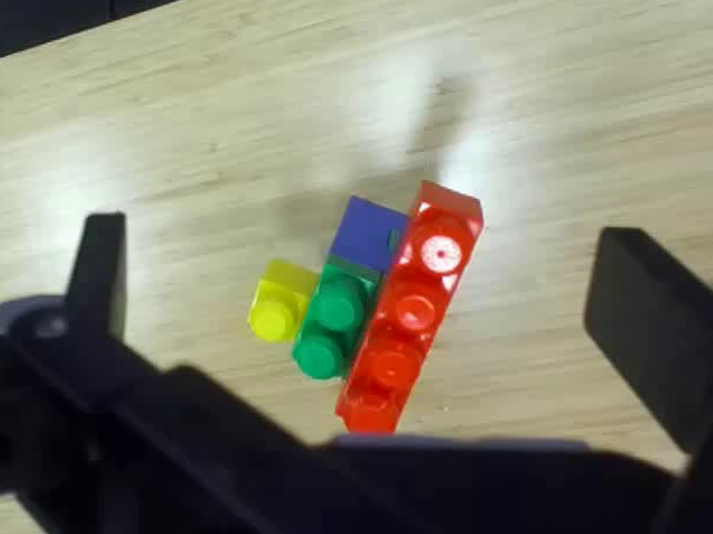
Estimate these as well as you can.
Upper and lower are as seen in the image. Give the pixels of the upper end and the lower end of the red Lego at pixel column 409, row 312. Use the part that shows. column 458, row 191 and column 360, row 437
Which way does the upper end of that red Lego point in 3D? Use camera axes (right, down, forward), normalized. [0.32, -0.85, -0.41]
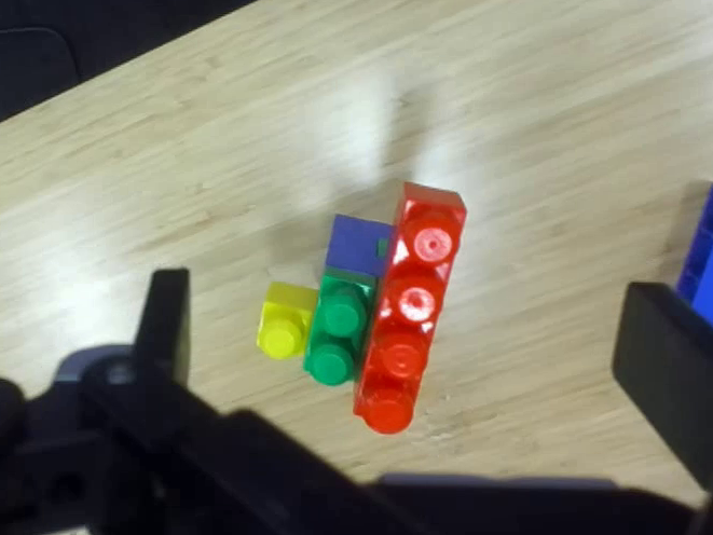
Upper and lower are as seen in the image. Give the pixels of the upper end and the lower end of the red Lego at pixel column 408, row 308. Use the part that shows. column 434, row 187 and column 381, row 432
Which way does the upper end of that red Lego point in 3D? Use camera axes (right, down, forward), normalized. [0.17, -0.90, -0.40]
